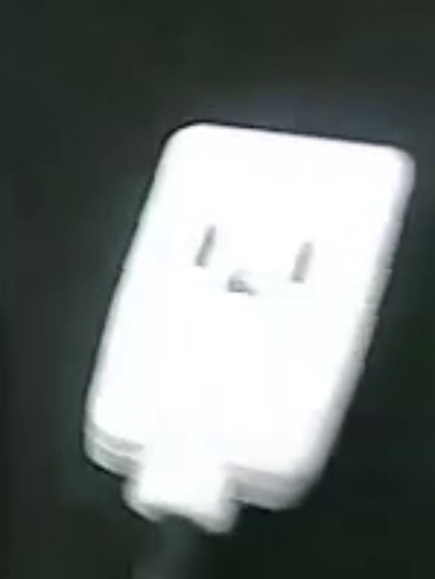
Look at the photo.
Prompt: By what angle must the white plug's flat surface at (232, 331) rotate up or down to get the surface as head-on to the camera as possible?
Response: Turn it 23 deg down

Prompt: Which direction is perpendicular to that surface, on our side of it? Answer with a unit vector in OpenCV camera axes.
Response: (-0.01, -0.42, -0.91)

